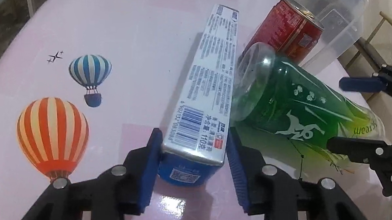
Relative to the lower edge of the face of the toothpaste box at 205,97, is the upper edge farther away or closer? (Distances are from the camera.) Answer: Farther away.
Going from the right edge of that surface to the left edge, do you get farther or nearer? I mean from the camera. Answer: Nearer.
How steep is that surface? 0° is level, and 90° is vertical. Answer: 2°.
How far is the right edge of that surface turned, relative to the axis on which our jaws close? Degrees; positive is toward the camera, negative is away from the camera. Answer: -14
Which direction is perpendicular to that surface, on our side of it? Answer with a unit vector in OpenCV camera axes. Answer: x=0.26, y=-0.56, z=-0.78
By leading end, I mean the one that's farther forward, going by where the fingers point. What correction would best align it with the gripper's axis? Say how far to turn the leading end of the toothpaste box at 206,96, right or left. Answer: Turn it left by 14°.
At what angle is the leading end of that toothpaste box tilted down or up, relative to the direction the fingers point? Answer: Up by 30°.
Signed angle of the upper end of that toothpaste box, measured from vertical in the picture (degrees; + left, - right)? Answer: -13
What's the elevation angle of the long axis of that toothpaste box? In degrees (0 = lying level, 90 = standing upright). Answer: 1°.
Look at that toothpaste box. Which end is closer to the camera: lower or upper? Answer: The lower end.
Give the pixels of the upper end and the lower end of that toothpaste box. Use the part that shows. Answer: 225,6 and 184,186
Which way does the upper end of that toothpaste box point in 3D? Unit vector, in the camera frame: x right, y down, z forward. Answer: x=0.20, y=-0.77, z=0.60
